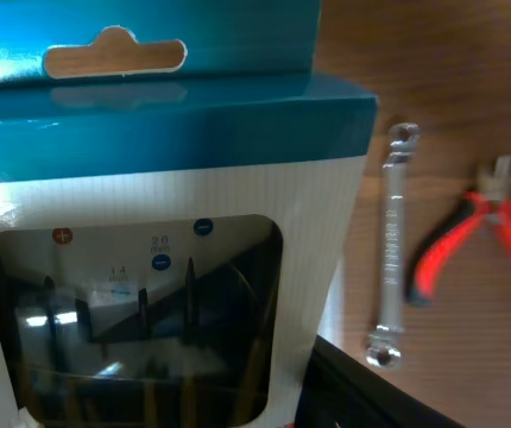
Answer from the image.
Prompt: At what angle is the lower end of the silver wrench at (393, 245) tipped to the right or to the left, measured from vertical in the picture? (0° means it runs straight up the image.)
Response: Left by 2 deg

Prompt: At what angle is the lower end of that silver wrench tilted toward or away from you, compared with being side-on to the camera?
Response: Away by 6 deg

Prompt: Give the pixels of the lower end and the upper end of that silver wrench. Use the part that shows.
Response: (388, 369) and (397, 124)

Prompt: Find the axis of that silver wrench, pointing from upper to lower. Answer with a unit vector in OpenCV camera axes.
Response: [-0.02, 1.00, 0.04]

